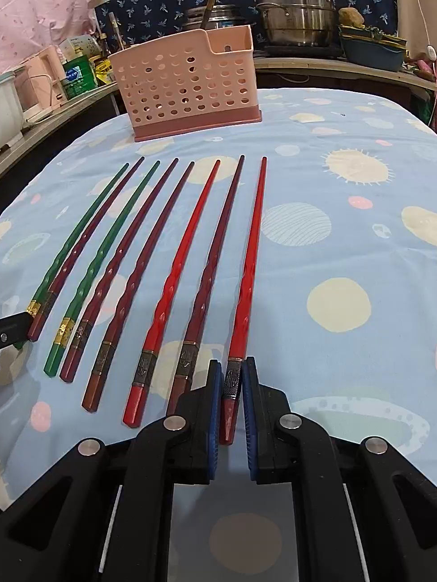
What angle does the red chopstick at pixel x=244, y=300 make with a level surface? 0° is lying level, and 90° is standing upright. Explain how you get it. Ends: upper x=265, y=156; lower x=222, y=444
Axis, lower to upper (right, down, forward): x=0.18, y=-0.80, z=0.57
Up: x=-0.19, y=-0.59, z=-0.78
Result: 0 degrees
